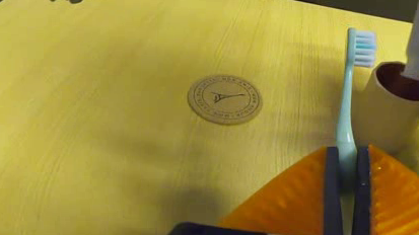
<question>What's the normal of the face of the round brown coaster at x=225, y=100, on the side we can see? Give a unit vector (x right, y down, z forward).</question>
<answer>(0.05, -0.65, -0.76)</answer>
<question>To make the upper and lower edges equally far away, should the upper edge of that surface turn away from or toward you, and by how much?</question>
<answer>Turn it 44° toward me.</answer>
